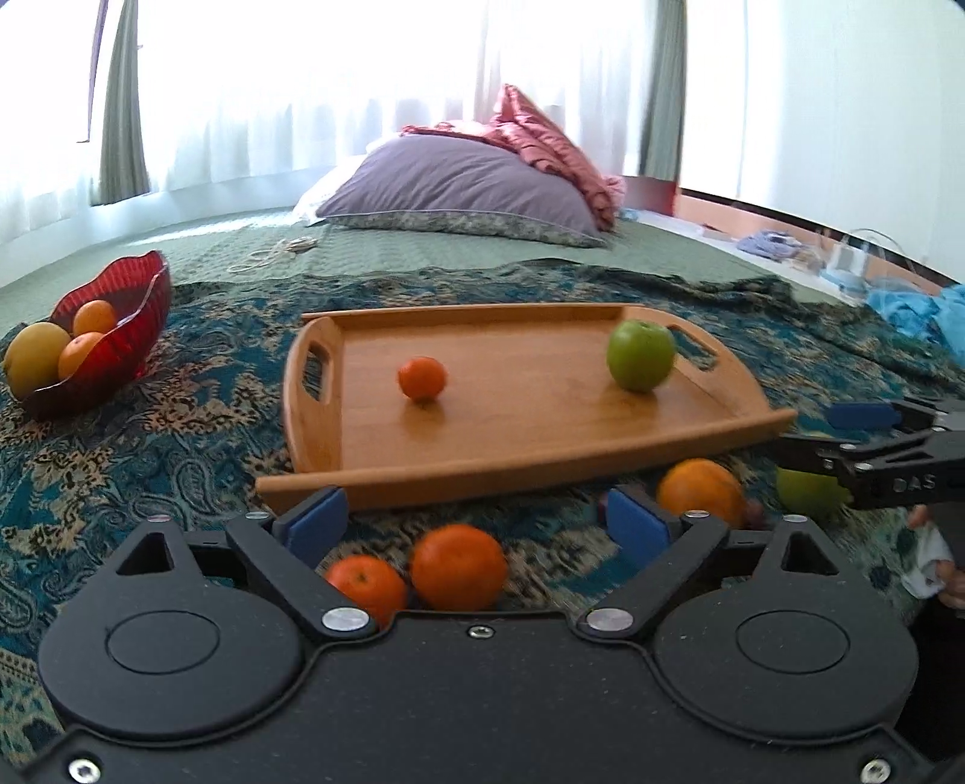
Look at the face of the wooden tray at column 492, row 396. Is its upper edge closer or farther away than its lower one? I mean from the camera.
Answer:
farther away
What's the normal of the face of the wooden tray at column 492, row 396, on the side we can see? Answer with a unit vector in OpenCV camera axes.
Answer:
[0.06, -0.86, -0.51]
